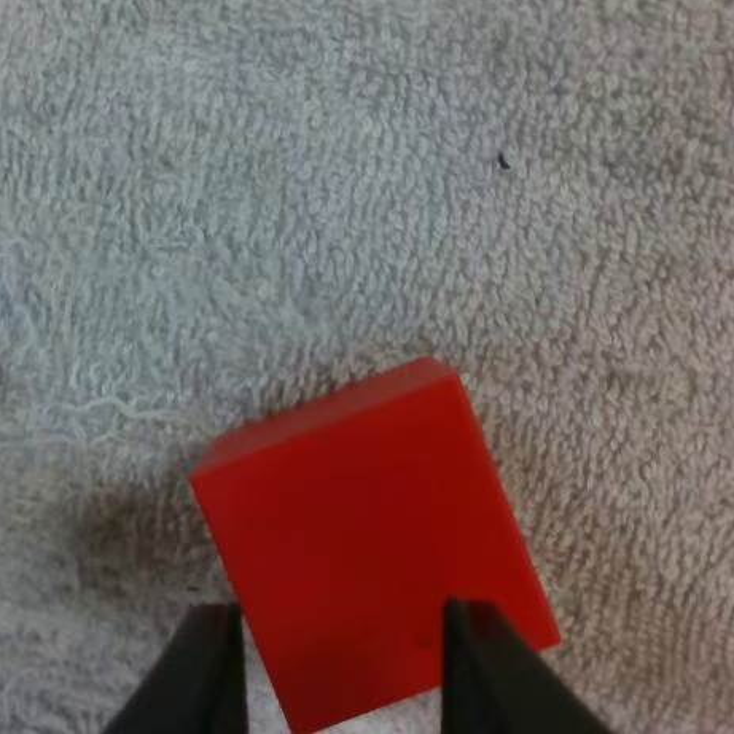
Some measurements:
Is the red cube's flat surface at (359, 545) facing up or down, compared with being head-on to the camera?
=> Down
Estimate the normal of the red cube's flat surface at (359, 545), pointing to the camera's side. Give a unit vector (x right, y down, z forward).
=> [0.06, 0.10, -0.99]
